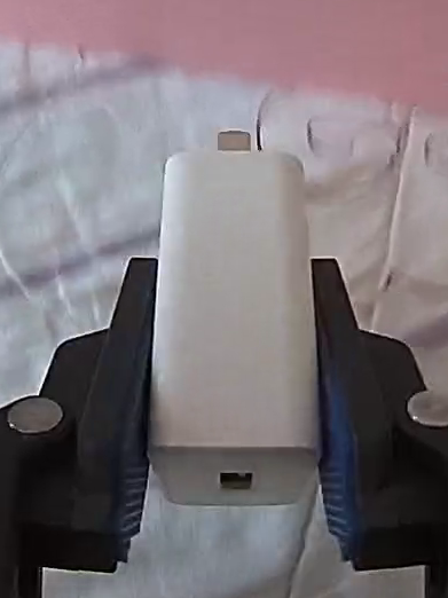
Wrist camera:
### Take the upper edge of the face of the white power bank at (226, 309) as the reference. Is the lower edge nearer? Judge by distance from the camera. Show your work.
Normal (right, down, forward): (-0.01, -0.46, -0.89)
Result: yes

